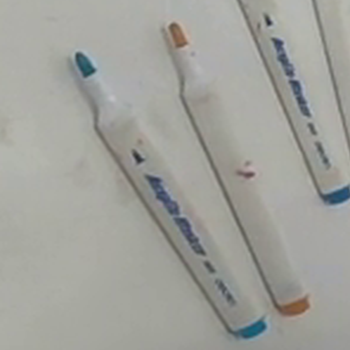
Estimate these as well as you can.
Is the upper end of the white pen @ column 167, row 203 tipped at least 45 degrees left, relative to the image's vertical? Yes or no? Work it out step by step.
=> Ends: upper column 73, row 55; lower column 252, row 338
Result: No.
